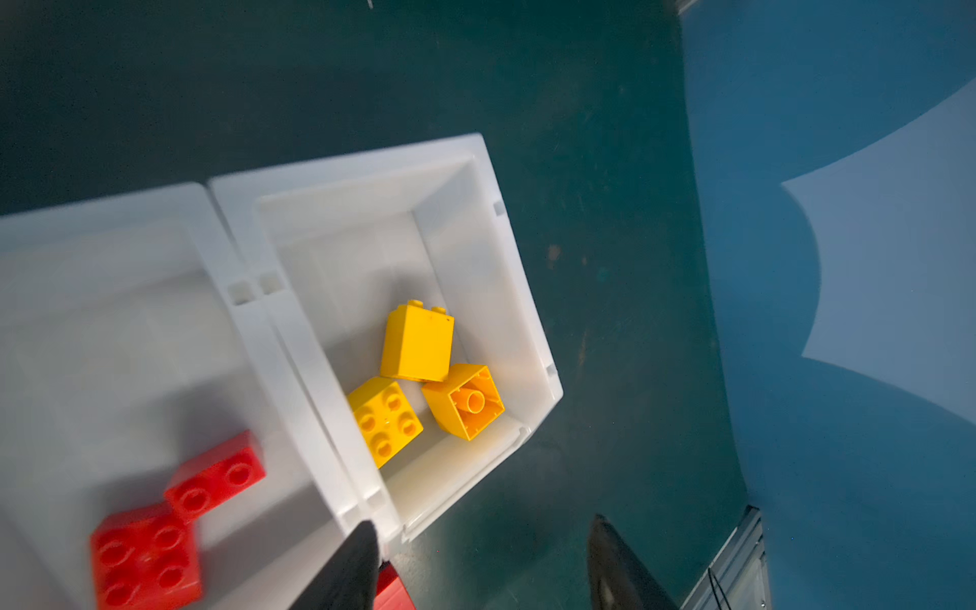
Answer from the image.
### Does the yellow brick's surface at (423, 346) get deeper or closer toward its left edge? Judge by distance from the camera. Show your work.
Normal (right, down, forward): (0.59, -0.12, -0.79)
Result: closer

